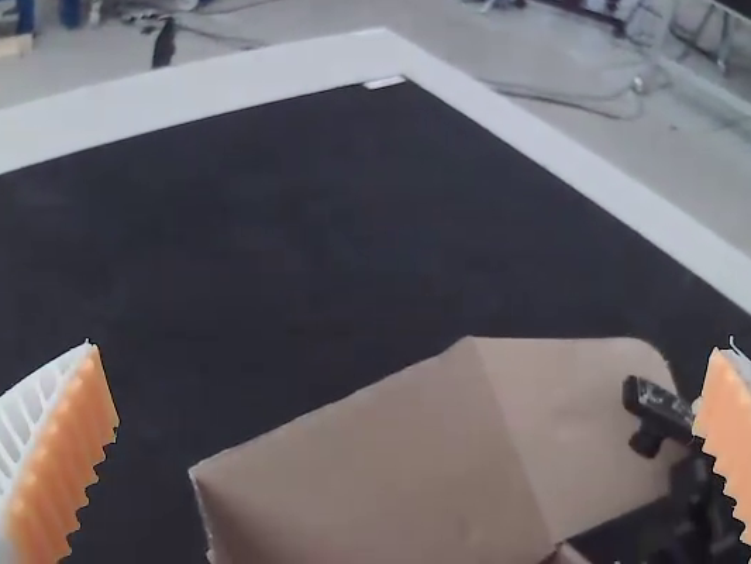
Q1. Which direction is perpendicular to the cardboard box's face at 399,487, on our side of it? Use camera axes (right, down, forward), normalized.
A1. (0.52, -0.20, -0.83)

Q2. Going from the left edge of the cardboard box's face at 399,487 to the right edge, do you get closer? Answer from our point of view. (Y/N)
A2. N

